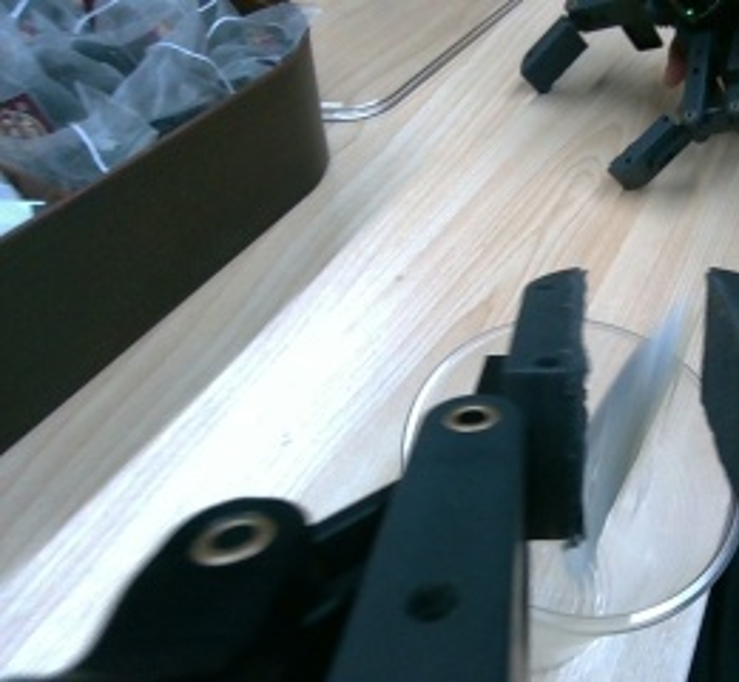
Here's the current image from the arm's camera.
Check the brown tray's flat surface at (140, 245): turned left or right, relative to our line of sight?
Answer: right
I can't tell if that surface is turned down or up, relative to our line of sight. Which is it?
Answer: down
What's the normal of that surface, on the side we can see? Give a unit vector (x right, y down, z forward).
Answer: [0.83, 0.41, -0.38]
